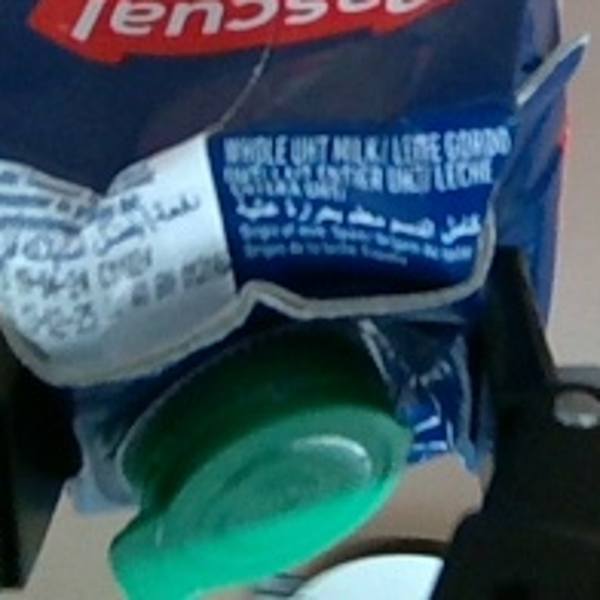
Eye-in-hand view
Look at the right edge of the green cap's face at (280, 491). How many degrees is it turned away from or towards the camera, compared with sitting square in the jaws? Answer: away from the camera by 11°
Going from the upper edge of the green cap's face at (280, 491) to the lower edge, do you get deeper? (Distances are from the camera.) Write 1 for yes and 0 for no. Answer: 1
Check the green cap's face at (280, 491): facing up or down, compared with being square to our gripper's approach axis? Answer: down
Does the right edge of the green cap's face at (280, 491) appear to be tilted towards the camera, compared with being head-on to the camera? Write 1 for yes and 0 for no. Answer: 0
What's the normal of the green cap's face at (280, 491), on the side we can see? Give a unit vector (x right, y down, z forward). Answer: x=0.17, y=0.69, z=-0.71
